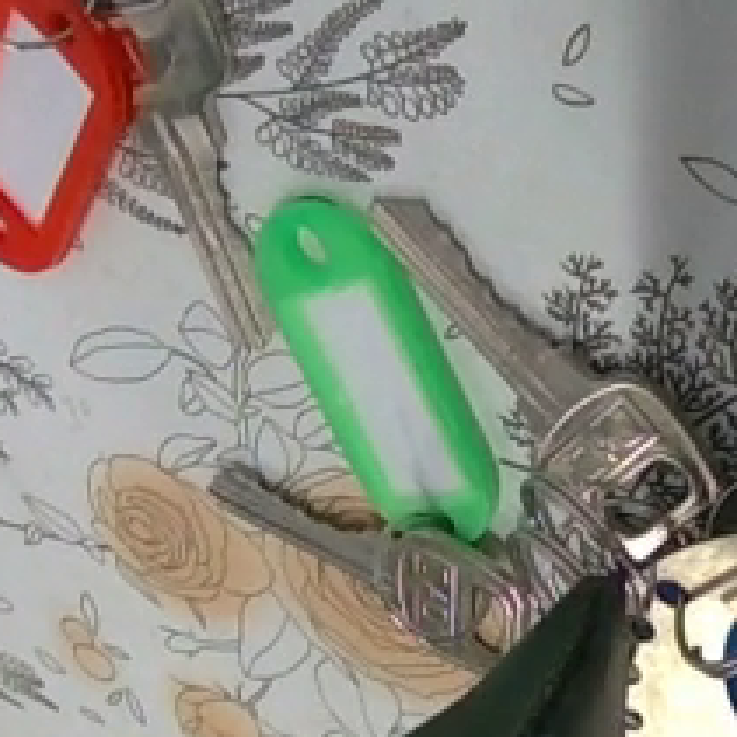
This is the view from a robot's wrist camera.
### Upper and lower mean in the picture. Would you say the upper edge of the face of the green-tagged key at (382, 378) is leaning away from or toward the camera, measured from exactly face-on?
Toward

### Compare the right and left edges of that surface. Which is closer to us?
Right

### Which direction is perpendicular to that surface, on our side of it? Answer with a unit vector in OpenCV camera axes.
x=-0.60, y=0.43, z=-0.68

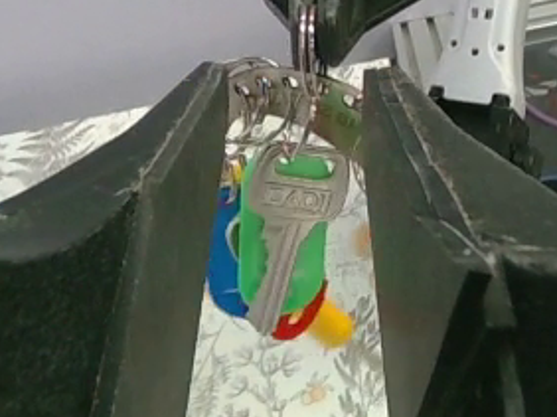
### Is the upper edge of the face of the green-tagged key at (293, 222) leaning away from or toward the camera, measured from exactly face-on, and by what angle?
Toward by 24 degrees

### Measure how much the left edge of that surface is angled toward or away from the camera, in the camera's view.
Away by 2 degrees

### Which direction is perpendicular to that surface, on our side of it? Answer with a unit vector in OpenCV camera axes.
x=-0.05, y=0.40, z=-0.92

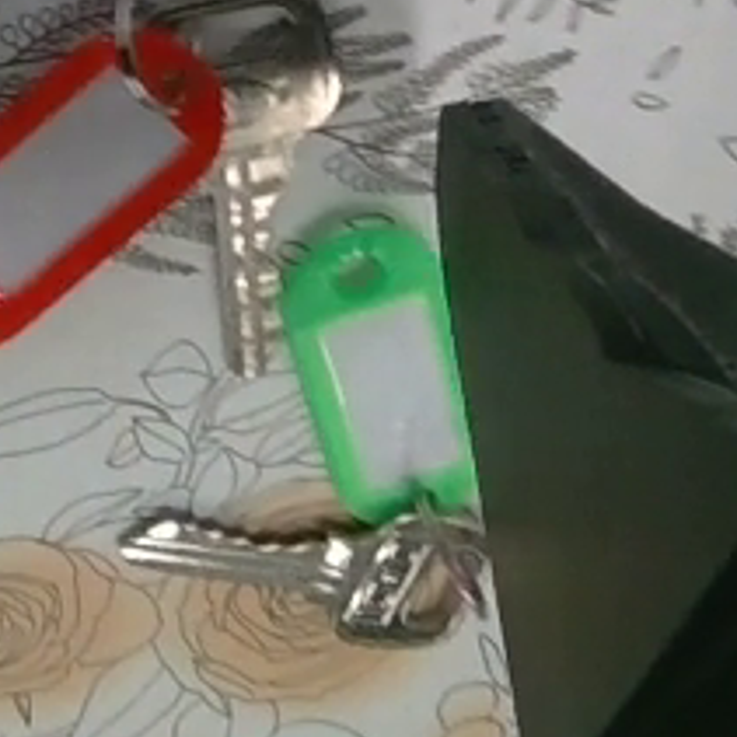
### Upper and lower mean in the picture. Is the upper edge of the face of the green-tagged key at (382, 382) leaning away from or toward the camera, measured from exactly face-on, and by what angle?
Toward by 36 degrees

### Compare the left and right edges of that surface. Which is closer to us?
Left

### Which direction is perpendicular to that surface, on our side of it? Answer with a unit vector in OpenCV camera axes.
x=0.31, y=0.55, z=-0.77

